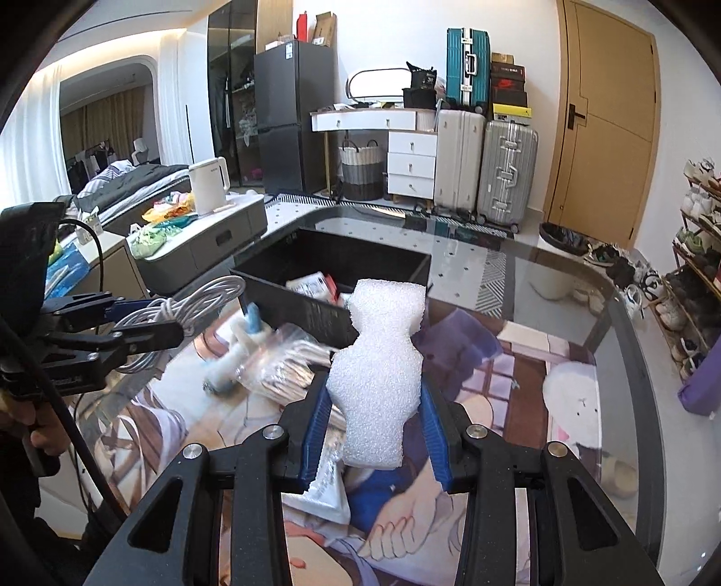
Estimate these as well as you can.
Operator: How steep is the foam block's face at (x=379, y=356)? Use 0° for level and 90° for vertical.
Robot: 12 deg
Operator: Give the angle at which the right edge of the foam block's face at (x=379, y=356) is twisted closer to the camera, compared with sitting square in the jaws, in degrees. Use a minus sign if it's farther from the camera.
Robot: 1
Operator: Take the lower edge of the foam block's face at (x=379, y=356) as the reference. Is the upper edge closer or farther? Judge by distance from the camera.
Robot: farther
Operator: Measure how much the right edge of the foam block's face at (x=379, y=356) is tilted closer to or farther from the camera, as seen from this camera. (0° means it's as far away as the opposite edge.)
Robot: 0 deg
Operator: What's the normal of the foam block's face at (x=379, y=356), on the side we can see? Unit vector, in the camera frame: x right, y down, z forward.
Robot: [-0.05, -0.67, -0.75]
